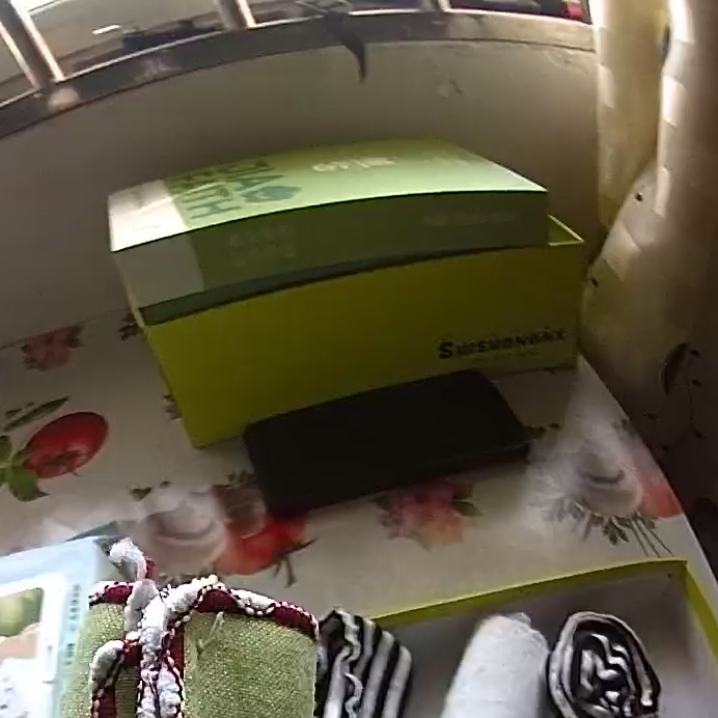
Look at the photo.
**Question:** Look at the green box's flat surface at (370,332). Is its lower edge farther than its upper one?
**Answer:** yep

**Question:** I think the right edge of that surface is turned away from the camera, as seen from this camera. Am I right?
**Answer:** yep

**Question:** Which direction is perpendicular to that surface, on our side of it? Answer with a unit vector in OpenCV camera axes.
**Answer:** x=0.31, y=0.55, z=-0.78

